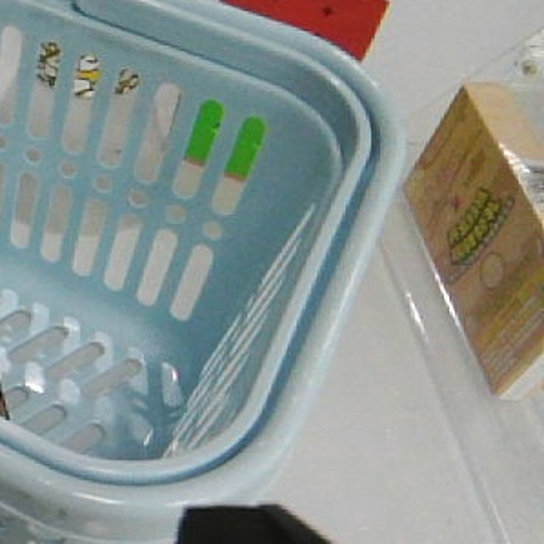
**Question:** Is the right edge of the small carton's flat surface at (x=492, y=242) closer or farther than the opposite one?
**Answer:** Closer

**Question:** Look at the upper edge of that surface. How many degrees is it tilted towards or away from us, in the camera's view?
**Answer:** 3 deg away

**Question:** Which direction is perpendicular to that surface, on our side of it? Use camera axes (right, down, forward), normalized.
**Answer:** [-0.92, -0.02, -0.38]

